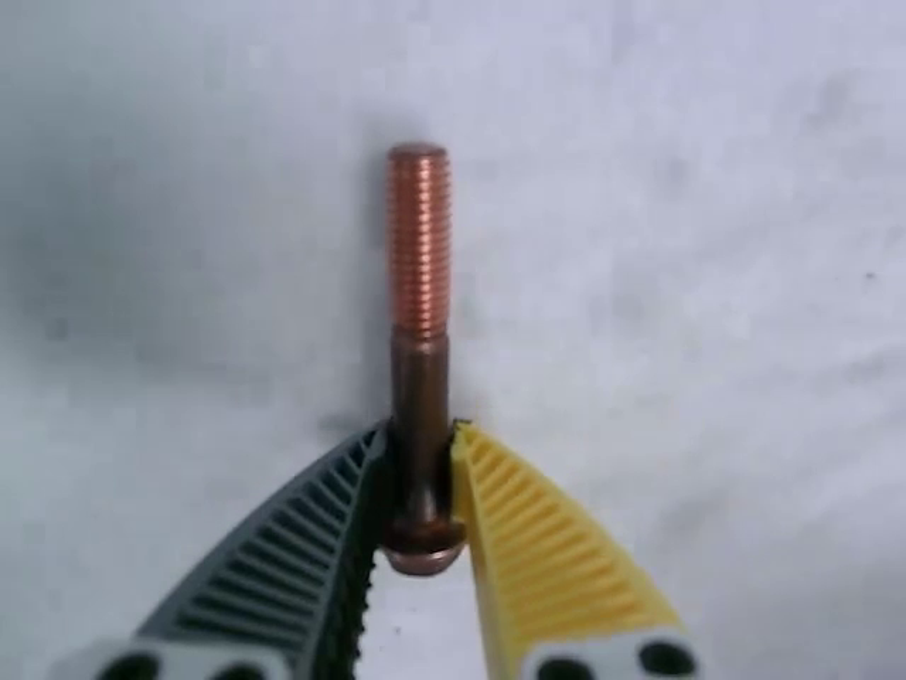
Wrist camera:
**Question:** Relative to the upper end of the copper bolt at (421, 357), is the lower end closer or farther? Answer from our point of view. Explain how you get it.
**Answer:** Ends: lower (423, 574); upper (418, 143)
Axis, upper to lower (right, down, forward): (-0.01, 0.91, 0.40)
Result: Farther

